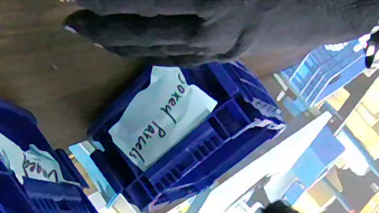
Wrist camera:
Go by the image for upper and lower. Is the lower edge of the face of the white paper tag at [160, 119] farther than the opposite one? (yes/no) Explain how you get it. Normal (right, down, forward): x=-0.30, y=0.12, z=-0.95
Result: yes
